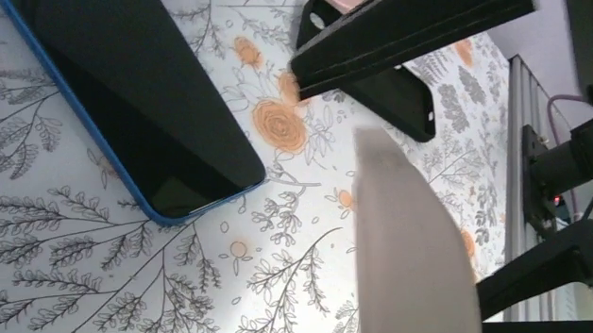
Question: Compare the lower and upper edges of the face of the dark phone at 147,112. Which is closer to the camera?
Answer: Lower.

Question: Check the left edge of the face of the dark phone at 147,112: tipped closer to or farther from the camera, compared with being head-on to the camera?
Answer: Closer.

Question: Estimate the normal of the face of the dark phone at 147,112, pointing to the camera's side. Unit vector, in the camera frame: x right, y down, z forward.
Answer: x=0.55, y=-0.43, z=-0.71

